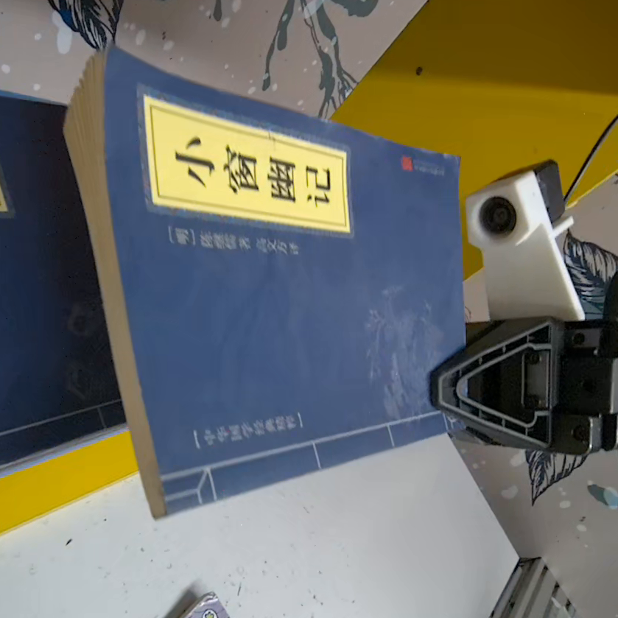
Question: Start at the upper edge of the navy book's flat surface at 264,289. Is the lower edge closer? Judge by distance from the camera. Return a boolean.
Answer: true

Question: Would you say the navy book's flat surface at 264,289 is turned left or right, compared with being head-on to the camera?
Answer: right

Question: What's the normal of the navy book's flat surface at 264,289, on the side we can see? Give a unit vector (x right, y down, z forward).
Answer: x=0.70, y=-0.16, z=-0.70

